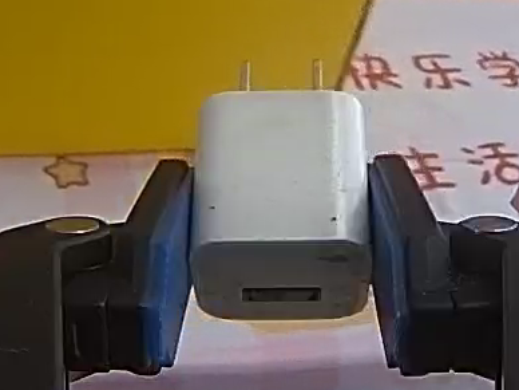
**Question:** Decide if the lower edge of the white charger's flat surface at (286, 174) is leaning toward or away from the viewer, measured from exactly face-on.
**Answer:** Toward

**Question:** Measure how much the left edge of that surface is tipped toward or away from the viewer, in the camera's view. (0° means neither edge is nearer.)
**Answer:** 3° away

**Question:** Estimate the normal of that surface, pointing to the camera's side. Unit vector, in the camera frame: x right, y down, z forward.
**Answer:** x=-0.06, y=-0.57, z=-0.82

